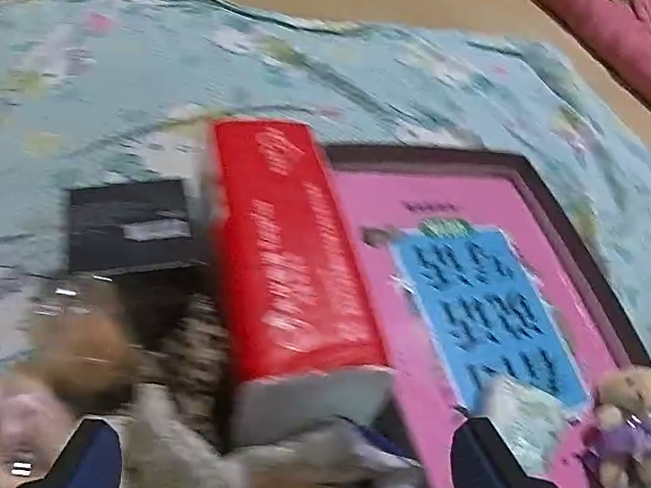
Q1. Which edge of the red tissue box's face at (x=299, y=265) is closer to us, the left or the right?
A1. The left edge

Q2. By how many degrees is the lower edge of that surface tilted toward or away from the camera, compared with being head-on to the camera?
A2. Toward the camera by 39°

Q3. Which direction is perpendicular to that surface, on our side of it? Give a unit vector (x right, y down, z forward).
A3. (0.22, -0.65, -0.73)

